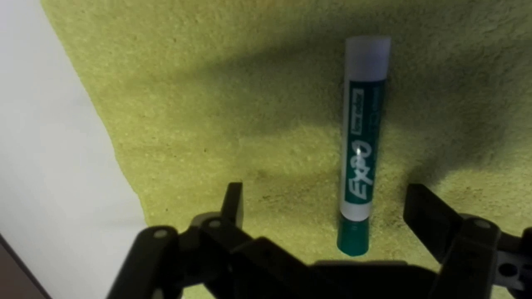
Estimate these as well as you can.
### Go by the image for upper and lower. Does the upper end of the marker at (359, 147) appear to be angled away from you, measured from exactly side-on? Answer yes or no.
No

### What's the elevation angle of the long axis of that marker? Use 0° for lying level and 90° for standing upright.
2 deg

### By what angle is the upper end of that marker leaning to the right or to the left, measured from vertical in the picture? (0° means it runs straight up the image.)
4 deg right

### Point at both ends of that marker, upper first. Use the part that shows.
(367, 36) and (352, 256)

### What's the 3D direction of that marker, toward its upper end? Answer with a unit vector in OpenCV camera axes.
x=-0.07, y=-0.91, z=-0.42

